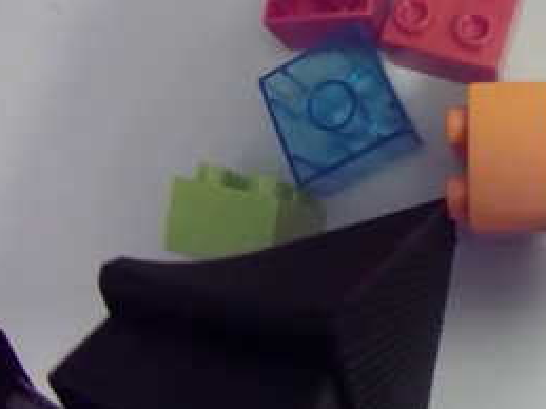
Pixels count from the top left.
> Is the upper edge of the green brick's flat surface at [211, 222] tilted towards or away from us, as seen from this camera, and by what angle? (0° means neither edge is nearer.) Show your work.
Normal (right, down, forward): x=-0.43, y=-0.06, z=-0.90
Result: 2° away
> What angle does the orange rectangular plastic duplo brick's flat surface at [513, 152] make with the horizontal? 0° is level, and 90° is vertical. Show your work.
Normal (right, down, forward): x=-0.43, y=-0.04, z=-0.90
Up: x=-0.45, y=-0.07, z=-0.89
Result: 2°
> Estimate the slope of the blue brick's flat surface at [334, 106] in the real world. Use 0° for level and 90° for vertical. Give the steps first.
Normal (right, down, forward): x=-0.37, y=-0.03, z=-0.93
Up: x=-0.45, y=-0.07, z=-0.89
Result: 5°
